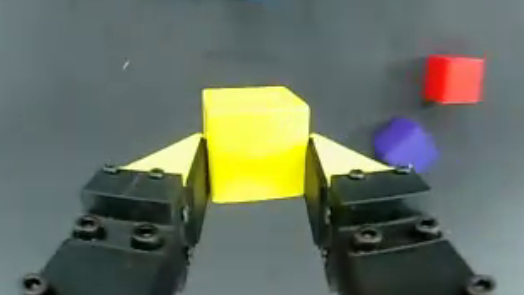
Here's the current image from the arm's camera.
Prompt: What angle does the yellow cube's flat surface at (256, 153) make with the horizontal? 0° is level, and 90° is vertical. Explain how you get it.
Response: Normal (right, down, forward): (0.07, 0.41, -0.91)
Up: (0.05, 0.32, -0.94)
Result: 5°

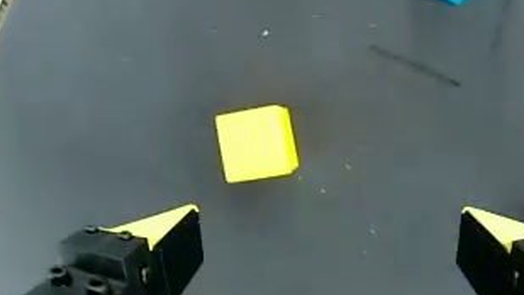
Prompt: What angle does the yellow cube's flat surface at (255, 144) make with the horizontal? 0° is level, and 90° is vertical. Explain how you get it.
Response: Normal (right, down, forward): (-0.22, 0.04, -0.98)
Up: (-0.24, 0.08, -0.97)
Result: 3°

